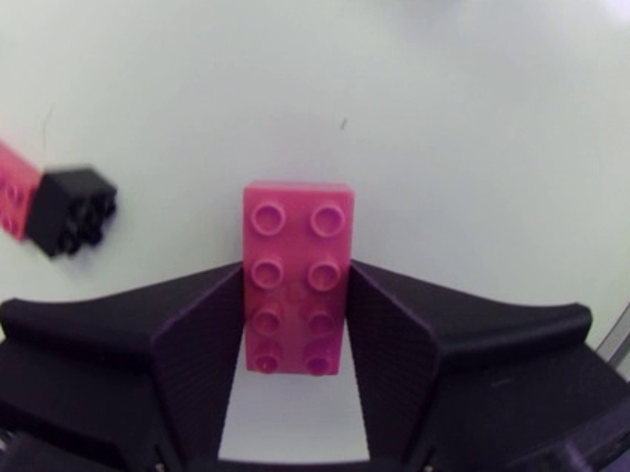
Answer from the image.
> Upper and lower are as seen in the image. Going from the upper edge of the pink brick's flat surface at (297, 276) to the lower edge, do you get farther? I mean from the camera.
yes
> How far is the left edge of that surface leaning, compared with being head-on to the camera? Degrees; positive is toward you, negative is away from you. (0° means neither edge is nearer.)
0
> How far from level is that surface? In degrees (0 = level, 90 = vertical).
2 degrees
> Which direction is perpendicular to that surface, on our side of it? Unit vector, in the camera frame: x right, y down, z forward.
[0.05, 0.24, -0.97]
